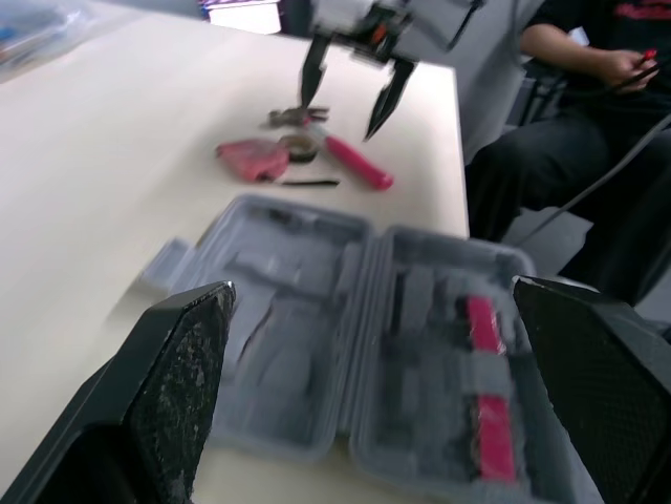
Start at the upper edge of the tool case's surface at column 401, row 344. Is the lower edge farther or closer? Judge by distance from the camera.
Closer.
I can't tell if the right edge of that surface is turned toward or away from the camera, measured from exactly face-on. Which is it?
Away from the camera.
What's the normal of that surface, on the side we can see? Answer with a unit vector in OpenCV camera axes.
x=0.08, y=-0.74, z=-0.67
